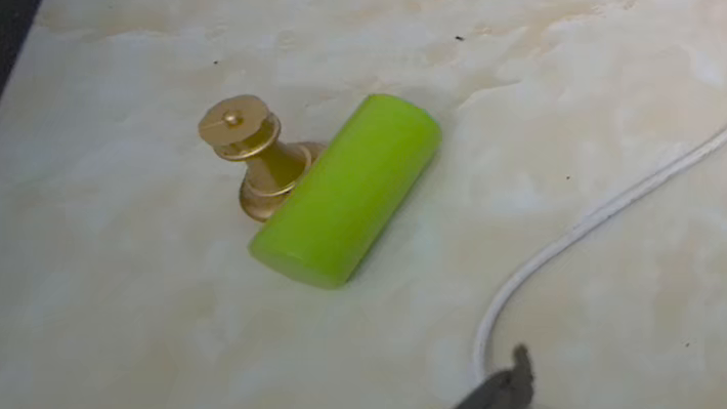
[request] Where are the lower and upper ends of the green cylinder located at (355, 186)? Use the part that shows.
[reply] (293, 278) and (410, 103)
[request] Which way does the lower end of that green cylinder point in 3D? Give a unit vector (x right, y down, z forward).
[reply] x=-0.46, y=0.85, z=-0.25
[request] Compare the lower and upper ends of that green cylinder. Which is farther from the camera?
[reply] upper
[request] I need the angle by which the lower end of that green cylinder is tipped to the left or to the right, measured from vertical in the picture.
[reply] 34° left
